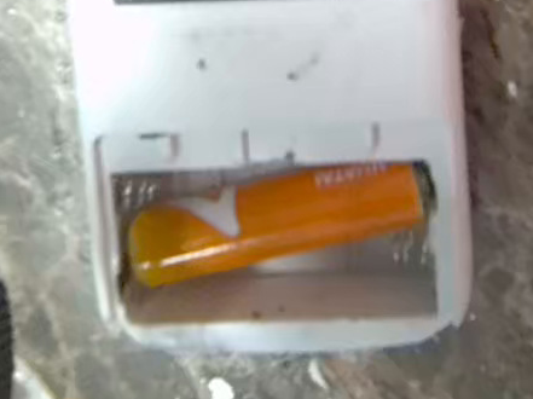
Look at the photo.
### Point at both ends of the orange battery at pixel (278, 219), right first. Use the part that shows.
(426, 187) and (127, 252)

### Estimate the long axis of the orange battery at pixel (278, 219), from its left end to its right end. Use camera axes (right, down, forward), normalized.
(0.97, -0.18, -0.17)

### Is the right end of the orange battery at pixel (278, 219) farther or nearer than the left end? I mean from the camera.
nearer

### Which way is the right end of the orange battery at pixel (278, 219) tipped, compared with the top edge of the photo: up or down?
up

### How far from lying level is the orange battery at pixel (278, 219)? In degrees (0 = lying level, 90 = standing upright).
2°

